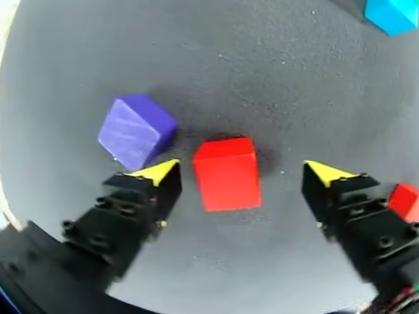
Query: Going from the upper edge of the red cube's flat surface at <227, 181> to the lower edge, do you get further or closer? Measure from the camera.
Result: Further.
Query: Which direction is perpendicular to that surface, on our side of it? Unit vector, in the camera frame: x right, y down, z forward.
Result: [-0.10, 0.36, -0.93]
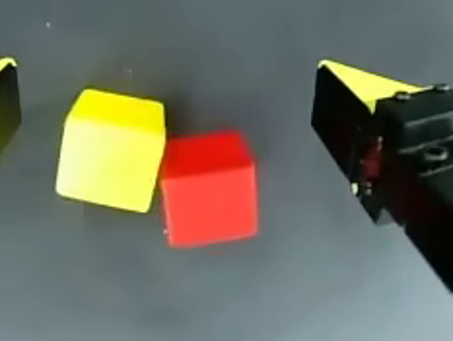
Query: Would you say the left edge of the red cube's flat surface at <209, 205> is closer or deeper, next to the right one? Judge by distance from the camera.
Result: Closer.
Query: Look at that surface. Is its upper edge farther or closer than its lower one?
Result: Closer.
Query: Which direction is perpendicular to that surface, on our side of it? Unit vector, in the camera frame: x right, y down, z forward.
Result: [0.19, 0.49, -0.85]
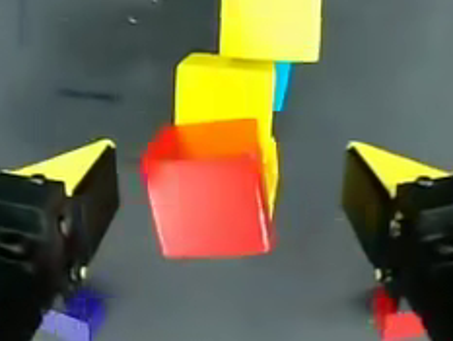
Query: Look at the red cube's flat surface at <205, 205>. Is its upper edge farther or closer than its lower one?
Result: Closer.
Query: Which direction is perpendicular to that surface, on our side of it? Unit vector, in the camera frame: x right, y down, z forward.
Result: [-0.07, 0.42, -0.90]
